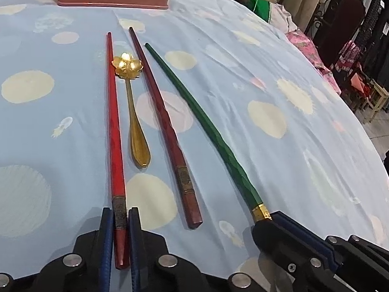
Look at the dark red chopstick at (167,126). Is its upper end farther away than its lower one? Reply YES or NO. YES
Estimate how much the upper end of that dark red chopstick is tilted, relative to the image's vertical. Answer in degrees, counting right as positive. -18
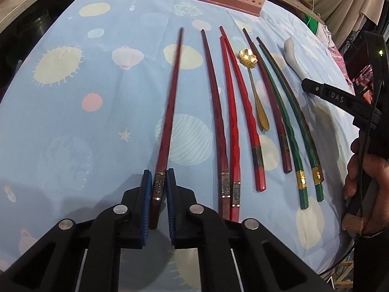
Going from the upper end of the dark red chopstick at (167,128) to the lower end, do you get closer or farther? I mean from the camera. Closer.
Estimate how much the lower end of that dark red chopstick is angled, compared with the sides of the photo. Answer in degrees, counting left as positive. 9
